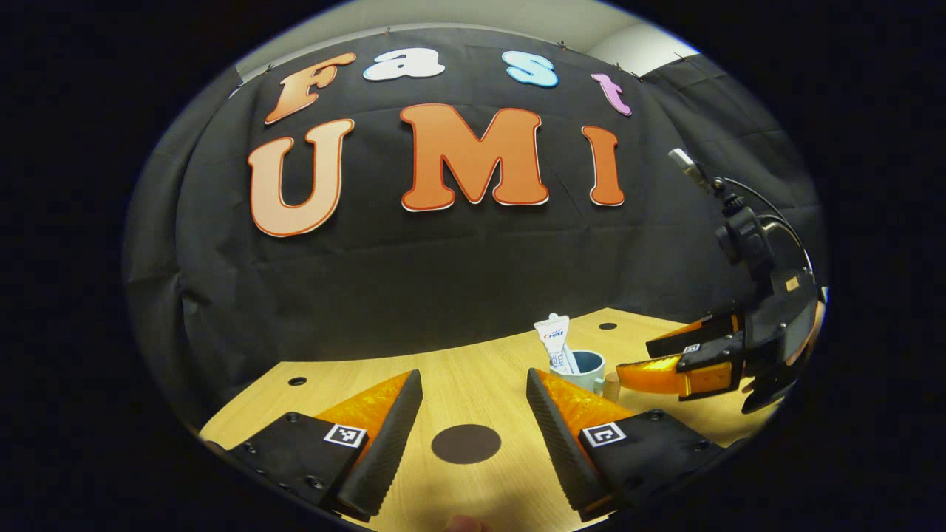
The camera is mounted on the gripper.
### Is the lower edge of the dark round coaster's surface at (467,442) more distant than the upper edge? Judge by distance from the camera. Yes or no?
No

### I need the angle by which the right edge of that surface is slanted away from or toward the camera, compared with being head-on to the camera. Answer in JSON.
{"direction": "toward", "degrees": 6}

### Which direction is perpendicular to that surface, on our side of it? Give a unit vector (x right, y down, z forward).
(-0.07, -0.99, -0.08)

